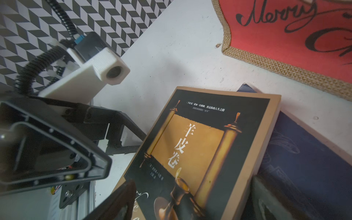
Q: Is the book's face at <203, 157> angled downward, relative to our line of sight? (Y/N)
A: N
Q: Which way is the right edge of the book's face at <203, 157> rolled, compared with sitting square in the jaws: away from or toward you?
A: Toward.
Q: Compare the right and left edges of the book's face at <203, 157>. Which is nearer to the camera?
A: Right.
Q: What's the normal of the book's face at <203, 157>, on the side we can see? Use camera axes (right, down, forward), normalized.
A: [-0.58, -0.57, -0.58]
